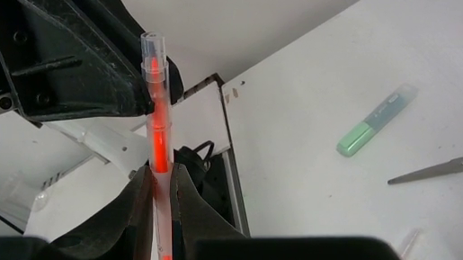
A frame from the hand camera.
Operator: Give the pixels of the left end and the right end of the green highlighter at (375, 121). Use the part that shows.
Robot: (340, 153) and (413, 86)
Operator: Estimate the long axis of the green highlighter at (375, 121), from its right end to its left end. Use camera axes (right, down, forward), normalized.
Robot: [-0.73, 0.68, -0.06]
